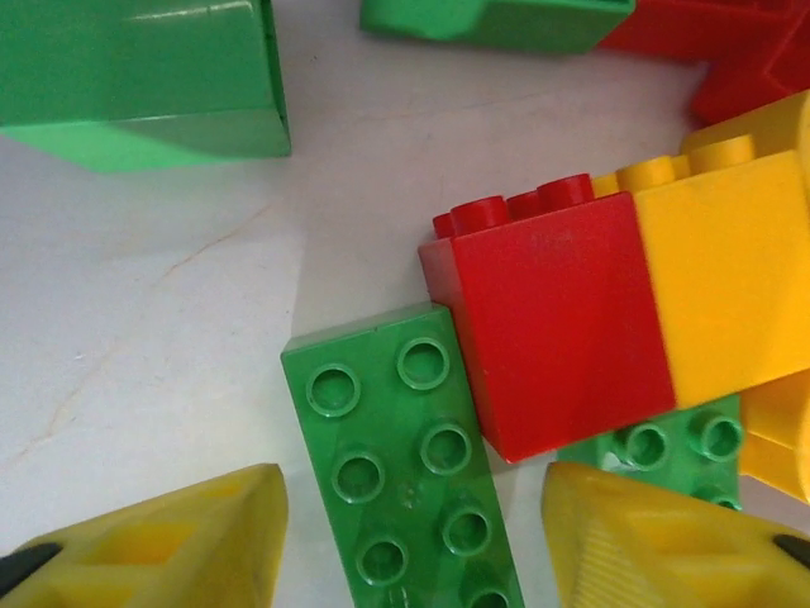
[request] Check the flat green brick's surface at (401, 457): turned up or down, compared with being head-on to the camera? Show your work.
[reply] Normal (right, down, forward): x=0.09, y=0.11, z=-0.99
Result: down
